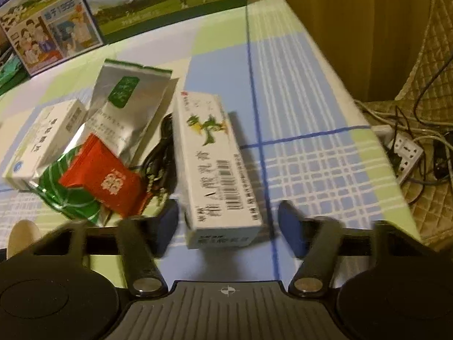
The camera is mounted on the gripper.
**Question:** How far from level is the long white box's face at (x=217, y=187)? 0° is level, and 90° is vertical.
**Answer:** 21°

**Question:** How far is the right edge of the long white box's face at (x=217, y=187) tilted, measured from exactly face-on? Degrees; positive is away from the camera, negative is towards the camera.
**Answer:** 7

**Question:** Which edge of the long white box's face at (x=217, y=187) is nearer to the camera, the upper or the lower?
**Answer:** Lower

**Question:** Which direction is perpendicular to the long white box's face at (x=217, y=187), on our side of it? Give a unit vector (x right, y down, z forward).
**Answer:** (0.12, -0.66, -0.74)

